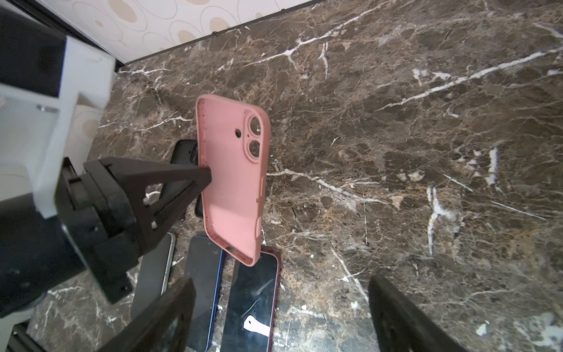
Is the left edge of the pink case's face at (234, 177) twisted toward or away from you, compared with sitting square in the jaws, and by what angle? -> 31 degrees away from me.
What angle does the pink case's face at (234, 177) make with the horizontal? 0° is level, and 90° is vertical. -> 35 degrees.
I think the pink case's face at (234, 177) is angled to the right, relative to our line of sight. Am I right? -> No.
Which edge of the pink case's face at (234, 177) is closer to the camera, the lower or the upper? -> The upper edge.
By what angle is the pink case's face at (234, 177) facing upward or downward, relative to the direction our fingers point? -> 5 degrees upward.
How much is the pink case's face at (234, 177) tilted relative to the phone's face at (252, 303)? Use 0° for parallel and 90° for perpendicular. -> 34 degrees.
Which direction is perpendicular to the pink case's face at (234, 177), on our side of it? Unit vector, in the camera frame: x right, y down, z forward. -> (-0.50, 0.32, -0.80)
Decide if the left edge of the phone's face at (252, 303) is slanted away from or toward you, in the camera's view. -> Away from me.
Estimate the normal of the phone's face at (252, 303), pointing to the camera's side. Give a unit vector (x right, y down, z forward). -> (-0.38, -0.24, -0.90)
